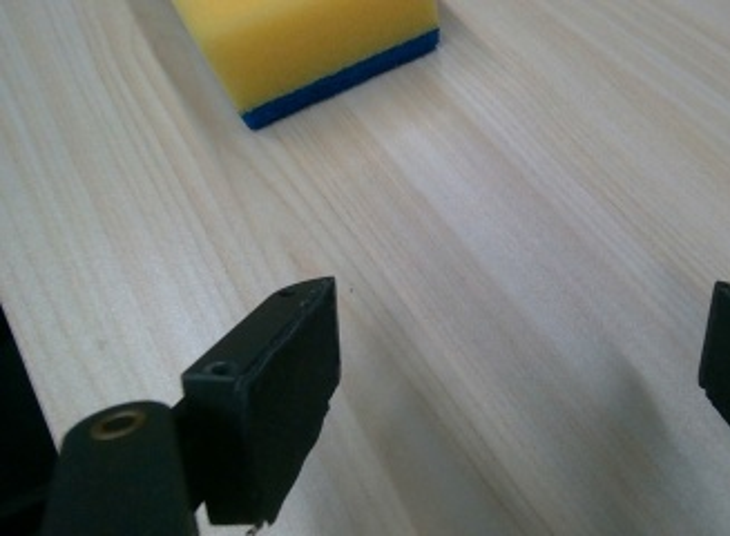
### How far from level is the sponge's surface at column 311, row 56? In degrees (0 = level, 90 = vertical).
89°

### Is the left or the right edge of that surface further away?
Right

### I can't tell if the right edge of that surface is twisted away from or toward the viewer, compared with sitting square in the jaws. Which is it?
Away

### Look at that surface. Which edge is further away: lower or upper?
Lower

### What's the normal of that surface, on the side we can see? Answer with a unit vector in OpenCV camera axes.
[0.47, 0.78, -0.43]

